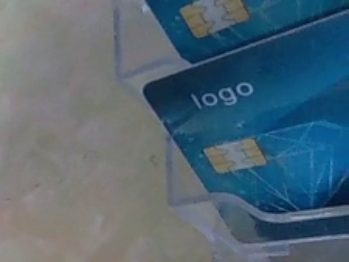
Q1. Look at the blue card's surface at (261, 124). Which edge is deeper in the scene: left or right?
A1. Left.

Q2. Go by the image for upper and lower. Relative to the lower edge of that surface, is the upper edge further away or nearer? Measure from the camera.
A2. Nearer.

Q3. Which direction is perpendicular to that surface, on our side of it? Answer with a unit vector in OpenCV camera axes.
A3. [-0.24, 0.65, -0.72]

